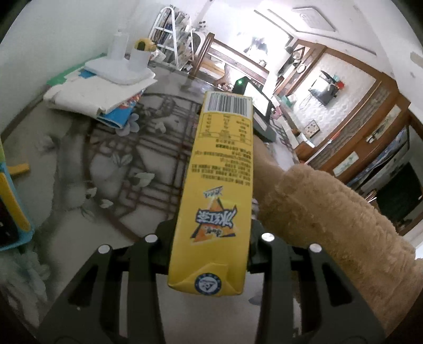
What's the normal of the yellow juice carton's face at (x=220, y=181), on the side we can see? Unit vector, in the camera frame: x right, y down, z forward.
(0.03, -0.38, -0.92)
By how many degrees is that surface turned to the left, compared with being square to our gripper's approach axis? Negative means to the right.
-1
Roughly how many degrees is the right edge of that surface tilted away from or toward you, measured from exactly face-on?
5 degrees away
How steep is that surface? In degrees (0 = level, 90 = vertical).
31 degrees
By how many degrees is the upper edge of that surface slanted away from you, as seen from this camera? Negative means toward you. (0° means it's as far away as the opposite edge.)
19
